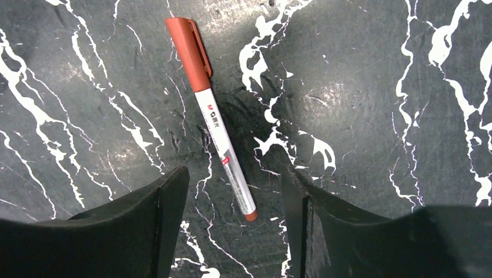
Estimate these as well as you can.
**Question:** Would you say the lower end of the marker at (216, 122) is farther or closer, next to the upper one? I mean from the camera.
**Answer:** farther

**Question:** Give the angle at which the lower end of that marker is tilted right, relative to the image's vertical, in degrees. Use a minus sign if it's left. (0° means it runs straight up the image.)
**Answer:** 20

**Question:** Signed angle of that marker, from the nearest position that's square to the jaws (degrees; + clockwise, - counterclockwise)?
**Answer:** -19

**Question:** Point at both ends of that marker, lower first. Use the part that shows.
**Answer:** (251, 221) and (177, 15)

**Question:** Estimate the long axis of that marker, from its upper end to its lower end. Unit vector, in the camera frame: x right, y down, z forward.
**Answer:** (0.29, 0.90, 0.33)

